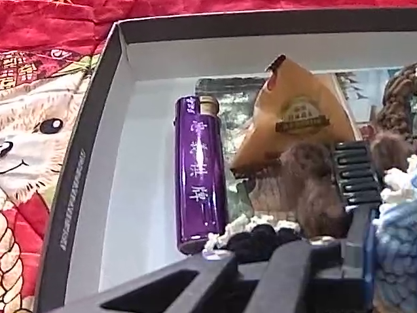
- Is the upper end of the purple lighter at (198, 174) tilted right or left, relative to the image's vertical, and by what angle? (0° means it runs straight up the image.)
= 3° left
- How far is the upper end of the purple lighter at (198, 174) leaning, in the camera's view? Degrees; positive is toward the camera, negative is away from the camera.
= -41
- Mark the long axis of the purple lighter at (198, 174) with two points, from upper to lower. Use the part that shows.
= (196, 95) and (203, 253)
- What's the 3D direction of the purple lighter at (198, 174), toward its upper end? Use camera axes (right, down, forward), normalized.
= [-0.04, -0.74, 0.67]
